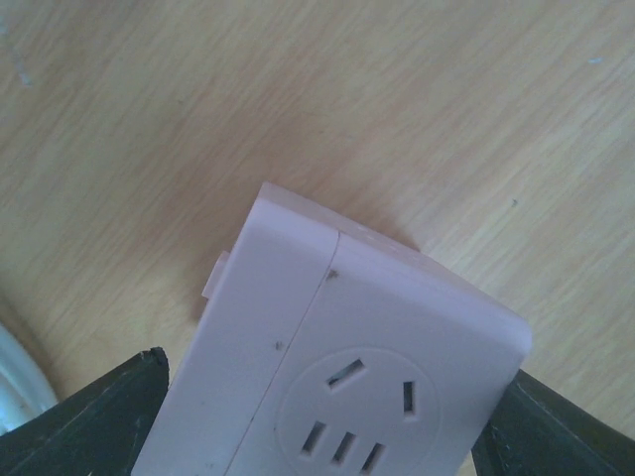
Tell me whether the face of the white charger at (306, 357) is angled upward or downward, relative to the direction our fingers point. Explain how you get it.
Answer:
Normal (right, down, forward): (0.06, 0.14, -0.99)
Fingers: (0.00, -0.44, 0.90)
Result: upward
